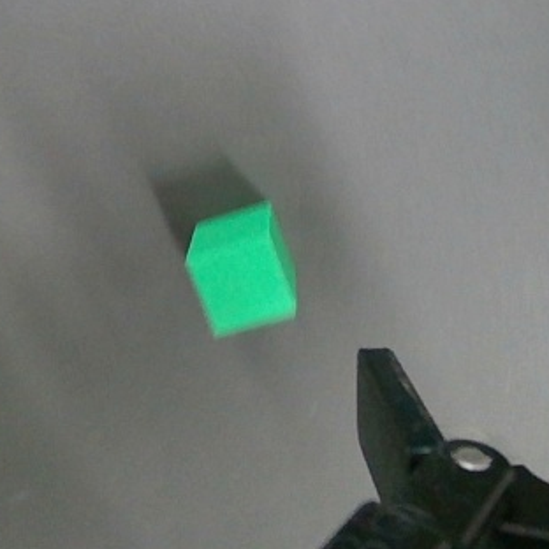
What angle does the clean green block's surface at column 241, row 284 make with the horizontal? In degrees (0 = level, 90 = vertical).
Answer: 4°
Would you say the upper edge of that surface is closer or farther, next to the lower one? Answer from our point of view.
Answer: closer
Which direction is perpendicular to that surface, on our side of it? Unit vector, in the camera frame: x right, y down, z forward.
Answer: [0.02, 0.38, -0.92]
